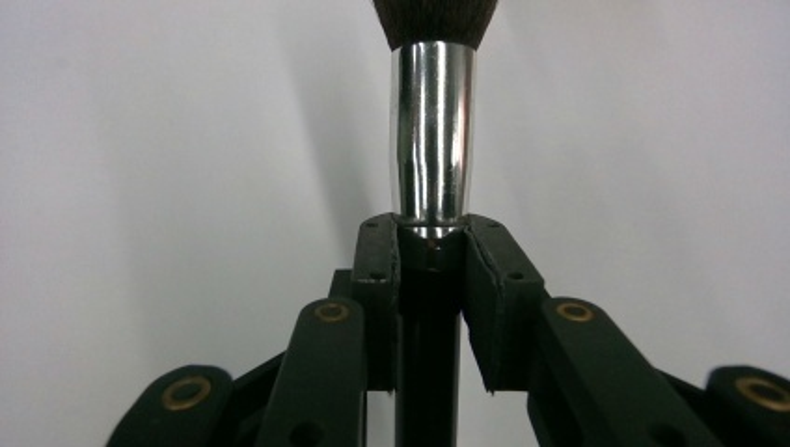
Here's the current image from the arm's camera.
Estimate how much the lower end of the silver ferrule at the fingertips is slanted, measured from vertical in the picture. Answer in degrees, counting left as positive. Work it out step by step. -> Ends: lower <427, 230>; upper <444, 42>
Result: 5
